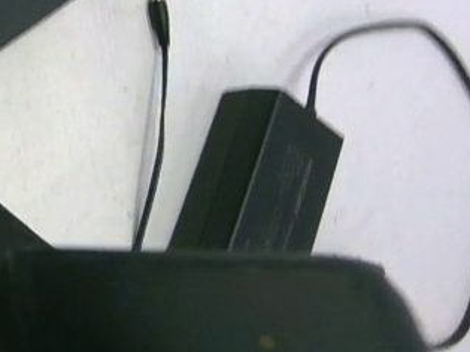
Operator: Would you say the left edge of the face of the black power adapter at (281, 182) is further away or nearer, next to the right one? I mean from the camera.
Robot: nearer
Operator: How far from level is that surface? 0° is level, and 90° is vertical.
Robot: 1°
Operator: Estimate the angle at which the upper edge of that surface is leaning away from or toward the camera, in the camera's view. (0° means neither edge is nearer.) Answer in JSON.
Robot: {"direction": "toward", "degrees": 4}
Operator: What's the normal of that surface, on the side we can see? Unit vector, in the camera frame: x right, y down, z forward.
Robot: (0.75, 0.04, -0.66)
